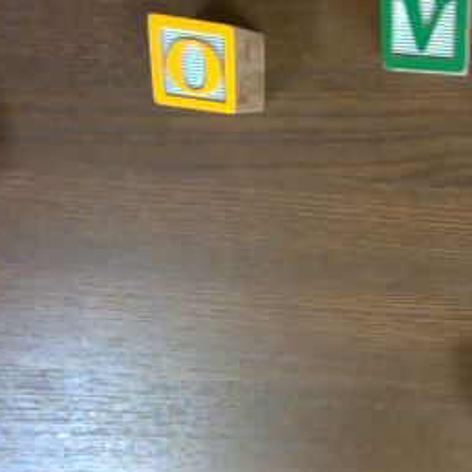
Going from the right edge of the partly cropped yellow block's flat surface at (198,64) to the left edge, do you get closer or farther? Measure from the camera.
farther
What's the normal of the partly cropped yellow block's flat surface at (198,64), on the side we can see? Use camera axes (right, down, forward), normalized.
x=-0.38, y=0.24, z=-0.89
